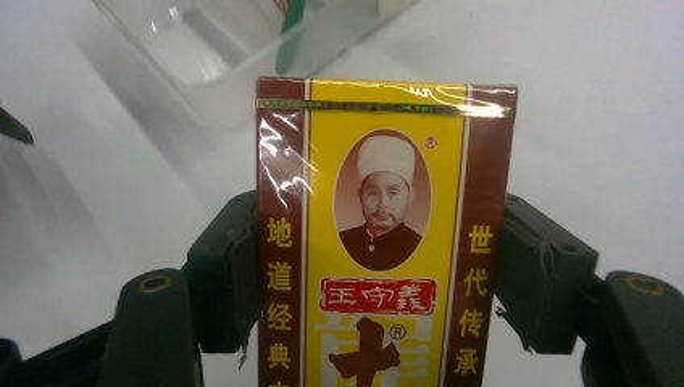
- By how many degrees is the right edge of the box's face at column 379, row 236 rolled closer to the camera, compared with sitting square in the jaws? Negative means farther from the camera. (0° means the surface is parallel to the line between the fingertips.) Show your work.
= Normal (right, down, forward): (0.00, 0.16, -0.99)
Line between the fingertips: (1.00, 0.01, 0.01)
Result: 0
